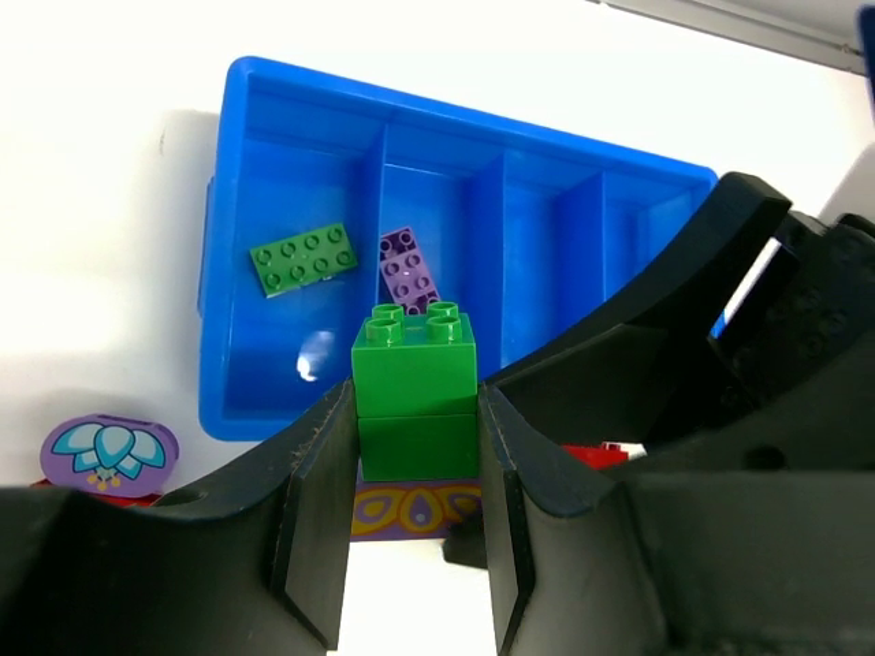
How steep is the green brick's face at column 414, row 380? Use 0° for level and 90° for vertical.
29°.
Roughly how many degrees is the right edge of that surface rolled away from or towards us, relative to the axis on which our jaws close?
Away by 1°.
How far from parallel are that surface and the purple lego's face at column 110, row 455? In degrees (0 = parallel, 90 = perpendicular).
30°.
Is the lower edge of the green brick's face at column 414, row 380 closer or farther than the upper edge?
Farther.
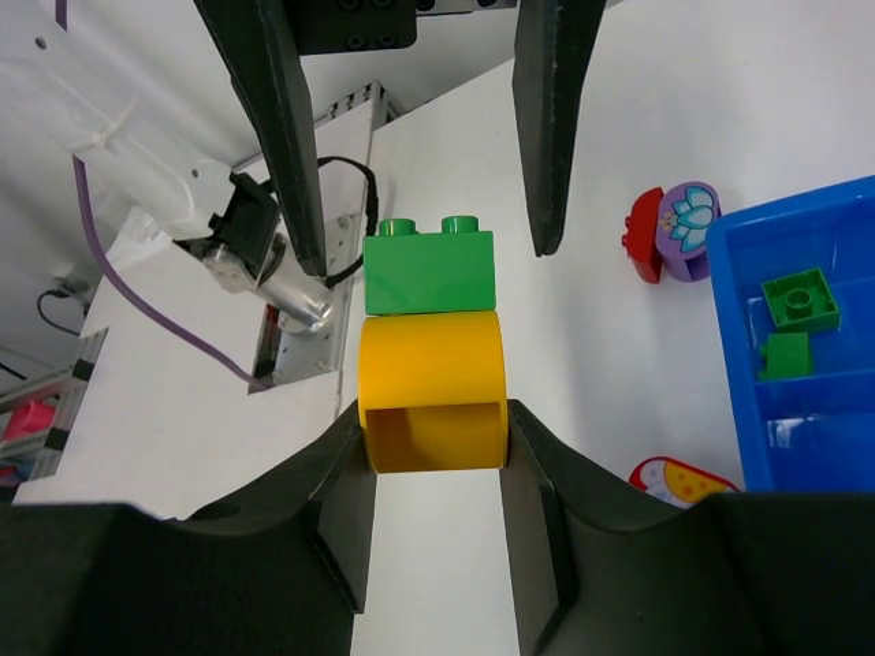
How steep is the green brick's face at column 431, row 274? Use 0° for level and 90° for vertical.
41°.
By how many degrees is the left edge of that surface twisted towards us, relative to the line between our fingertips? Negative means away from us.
-2
